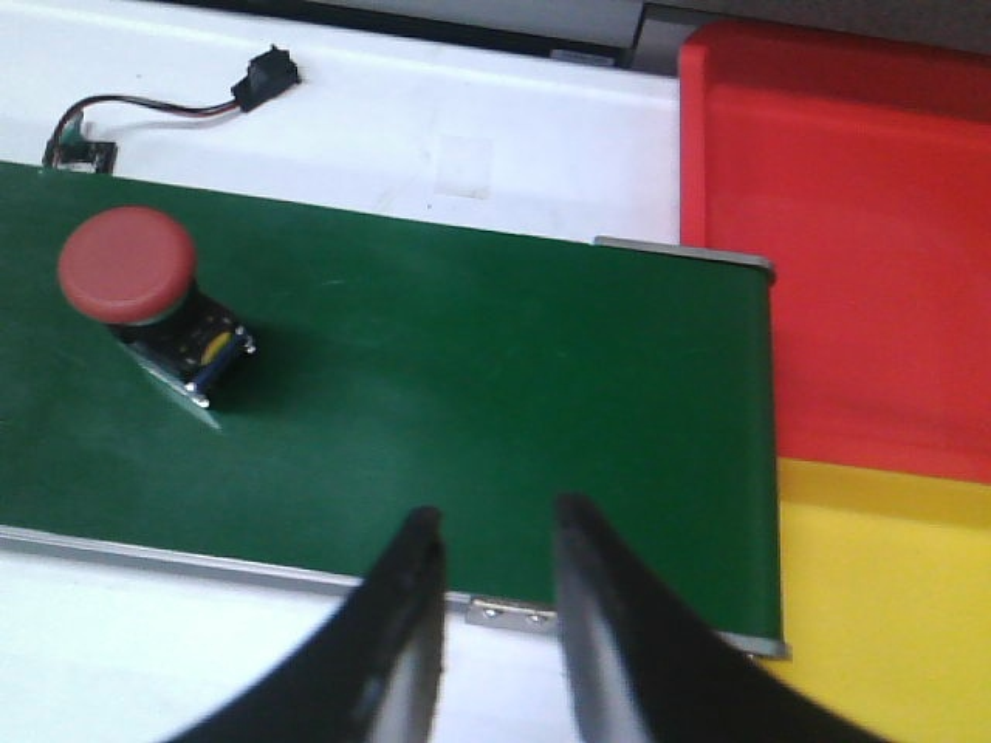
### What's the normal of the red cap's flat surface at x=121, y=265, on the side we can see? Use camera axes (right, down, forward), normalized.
x=0.11, y=-0.29, z=-0.95

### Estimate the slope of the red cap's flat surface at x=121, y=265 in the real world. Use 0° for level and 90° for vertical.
5 degrees

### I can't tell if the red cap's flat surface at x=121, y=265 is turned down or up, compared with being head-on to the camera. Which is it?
Up

